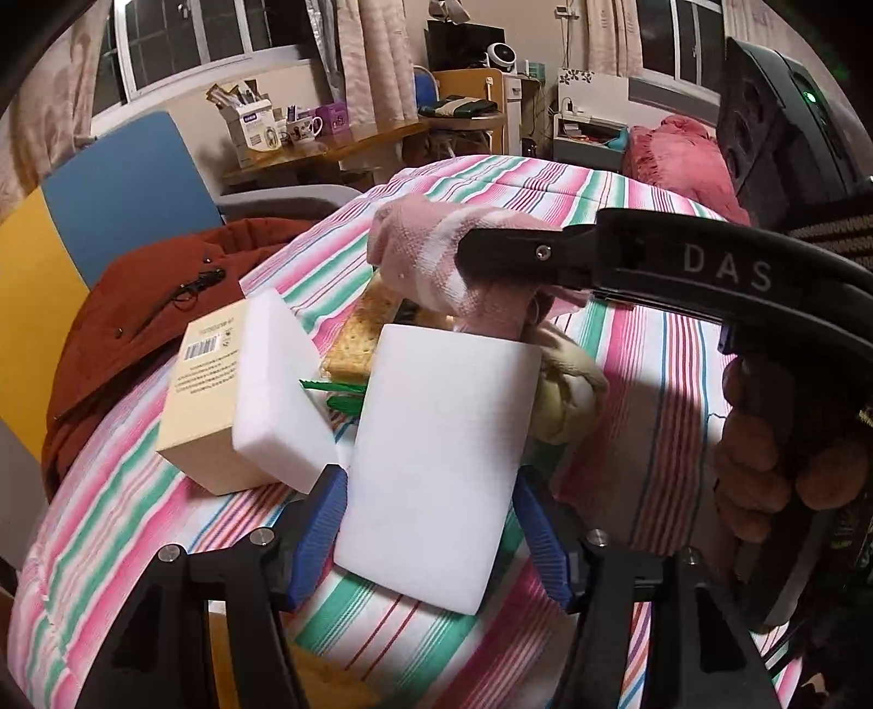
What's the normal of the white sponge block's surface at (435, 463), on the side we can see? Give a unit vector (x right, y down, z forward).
[-0.26, -0.27, -0.93]
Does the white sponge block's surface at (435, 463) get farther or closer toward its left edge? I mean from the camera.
farther
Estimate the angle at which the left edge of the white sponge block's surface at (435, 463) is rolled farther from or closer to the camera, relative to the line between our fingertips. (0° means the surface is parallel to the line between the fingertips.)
17 degrees farther
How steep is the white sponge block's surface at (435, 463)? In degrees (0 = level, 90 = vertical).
29 degrees
